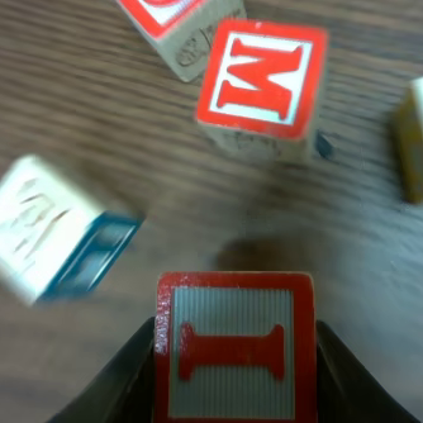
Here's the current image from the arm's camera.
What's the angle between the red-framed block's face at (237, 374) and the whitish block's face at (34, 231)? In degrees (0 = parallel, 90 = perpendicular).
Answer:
10°
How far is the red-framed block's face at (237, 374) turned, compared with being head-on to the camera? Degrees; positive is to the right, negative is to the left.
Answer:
-1
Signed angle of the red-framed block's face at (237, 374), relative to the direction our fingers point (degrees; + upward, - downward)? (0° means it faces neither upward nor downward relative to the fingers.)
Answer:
35
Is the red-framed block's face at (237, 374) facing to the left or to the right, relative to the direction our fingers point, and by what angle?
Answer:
2° left
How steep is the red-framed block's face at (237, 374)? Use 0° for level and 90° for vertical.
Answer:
9°
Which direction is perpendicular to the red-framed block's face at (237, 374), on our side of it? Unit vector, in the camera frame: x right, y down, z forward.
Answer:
x=-0.08, y=-0.13, z=-0.99
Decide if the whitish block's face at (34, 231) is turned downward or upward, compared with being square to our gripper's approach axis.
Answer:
Up
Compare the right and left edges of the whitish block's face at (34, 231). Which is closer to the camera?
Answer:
Right
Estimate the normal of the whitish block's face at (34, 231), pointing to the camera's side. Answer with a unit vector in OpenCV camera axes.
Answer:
x=-0.26, y=-0.10, z=-0.96
